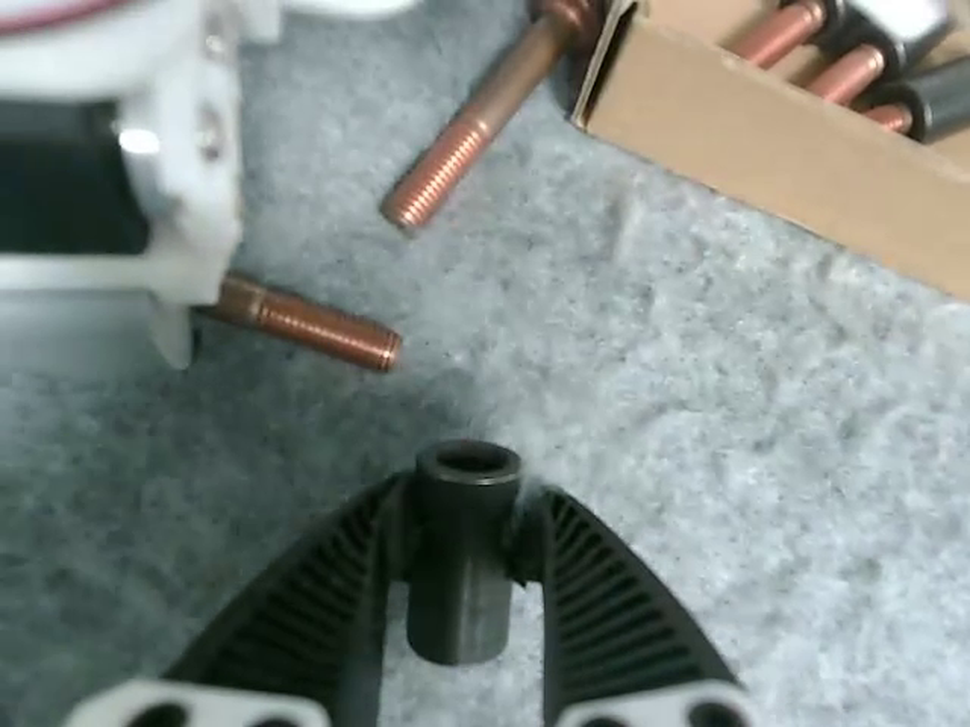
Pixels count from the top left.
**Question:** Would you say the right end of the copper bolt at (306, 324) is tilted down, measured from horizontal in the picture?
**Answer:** yes

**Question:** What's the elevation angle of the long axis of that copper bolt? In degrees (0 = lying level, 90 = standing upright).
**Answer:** 2 degrees

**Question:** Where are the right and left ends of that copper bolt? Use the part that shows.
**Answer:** (398, 355) and (206, 290)

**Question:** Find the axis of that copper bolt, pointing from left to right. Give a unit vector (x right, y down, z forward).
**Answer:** x=0.94, y=0.32, z=0.09

